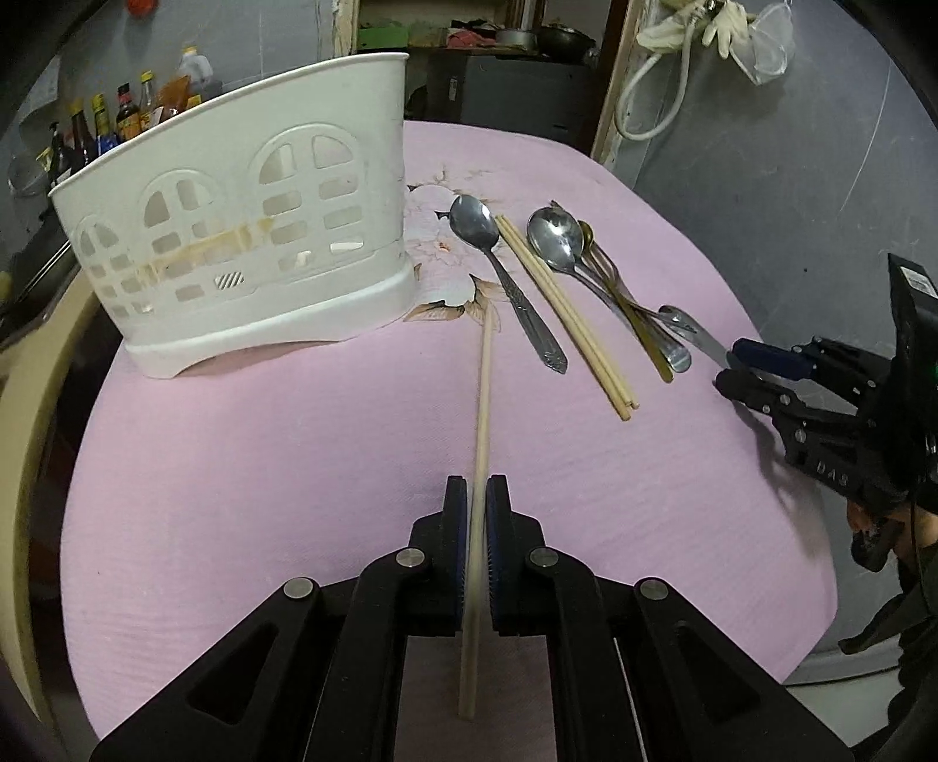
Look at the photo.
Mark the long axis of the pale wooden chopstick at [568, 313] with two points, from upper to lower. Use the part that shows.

[496, 216] and [632, 416]

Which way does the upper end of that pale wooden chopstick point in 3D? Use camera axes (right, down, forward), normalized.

[-0.29, -0.77, 0.56]

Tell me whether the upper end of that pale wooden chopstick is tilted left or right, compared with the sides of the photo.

left

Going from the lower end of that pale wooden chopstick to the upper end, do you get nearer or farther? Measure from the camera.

farther

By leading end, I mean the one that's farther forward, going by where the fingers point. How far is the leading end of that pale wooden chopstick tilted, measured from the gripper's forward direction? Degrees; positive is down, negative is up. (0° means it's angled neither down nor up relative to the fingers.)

-41

